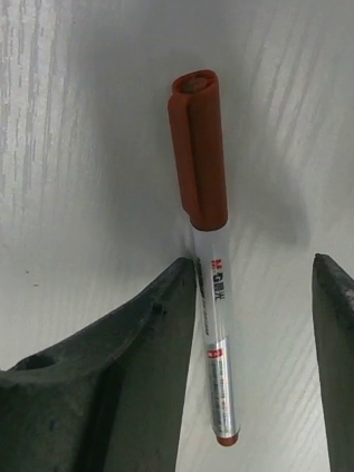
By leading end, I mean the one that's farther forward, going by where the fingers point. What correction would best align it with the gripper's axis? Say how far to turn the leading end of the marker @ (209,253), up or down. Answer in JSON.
{"turn": "down", "degrees": 73}
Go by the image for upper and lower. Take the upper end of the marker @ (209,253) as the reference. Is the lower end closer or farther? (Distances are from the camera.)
Farther.
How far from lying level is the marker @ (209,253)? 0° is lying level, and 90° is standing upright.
3 degrees.
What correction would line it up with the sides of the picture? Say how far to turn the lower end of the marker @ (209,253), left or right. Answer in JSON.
{"turn": "left", "degrees": 6}
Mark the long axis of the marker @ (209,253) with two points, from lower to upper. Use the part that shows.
(229,445) and (192,71)
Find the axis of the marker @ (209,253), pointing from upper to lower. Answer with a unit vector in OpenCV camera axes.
(0.12, 0.80, 0.59)
